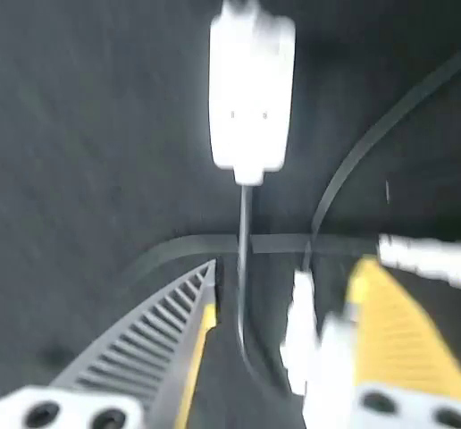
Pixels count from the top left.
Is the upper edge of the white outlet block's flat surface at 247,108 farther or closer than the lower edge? Closer
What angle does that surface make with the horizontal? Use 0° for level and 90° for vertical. 8 degrees
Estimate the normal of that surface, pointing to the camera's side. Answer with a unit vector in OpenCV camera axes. (-0.03, 0.50, -0.87)
